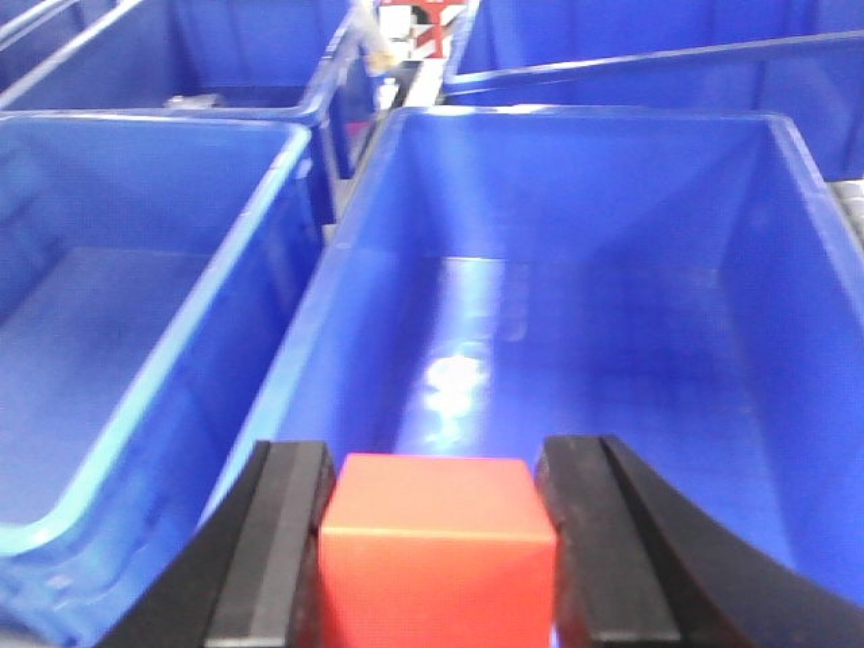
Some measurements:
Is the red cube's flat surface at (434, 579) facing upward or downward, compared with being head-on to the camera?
Down

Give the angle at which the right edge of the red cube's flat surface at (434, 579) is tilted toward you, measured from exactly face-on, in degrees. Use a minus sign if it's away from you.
1

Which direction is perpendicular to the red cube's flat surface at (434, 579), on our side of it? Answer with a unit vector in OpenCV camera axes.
x=-0.01, y=0.30, z=-0.95

